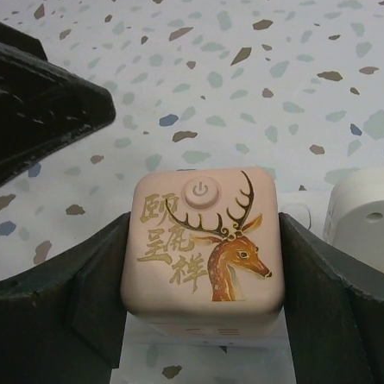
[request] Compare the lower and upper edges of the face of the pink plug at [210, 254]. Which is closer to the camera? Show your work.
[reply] Normal (right, down, forward): x=-0.11, y=-0.45, z=-0.89
Result: lower
